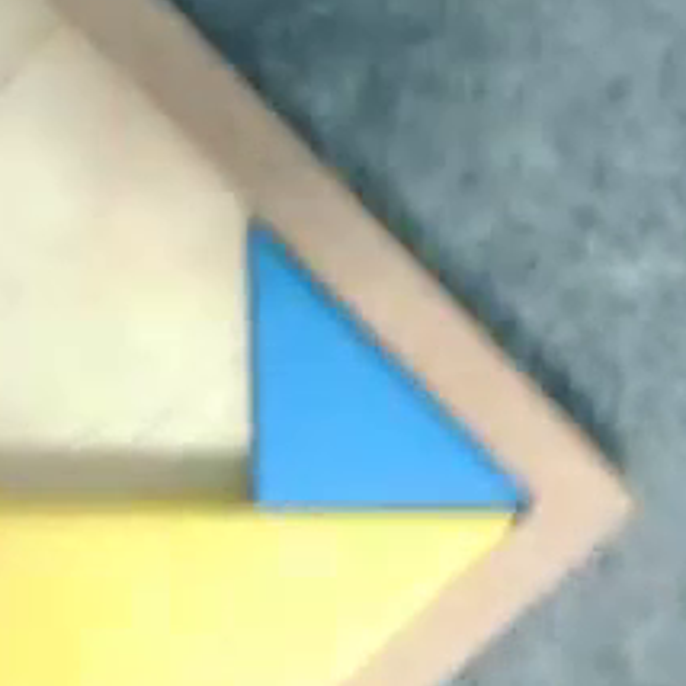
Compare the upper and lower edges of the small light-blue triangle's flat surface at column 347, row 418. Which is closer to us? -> Upper.
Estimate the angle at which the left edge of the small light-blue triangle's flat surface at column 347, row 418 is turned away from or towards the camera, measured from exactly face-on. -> Towards by 2 degrees.
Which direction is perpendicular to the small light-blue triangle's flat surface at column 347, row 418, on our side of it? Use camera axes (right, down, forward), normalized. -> (0.04, 0.09, -1.00)
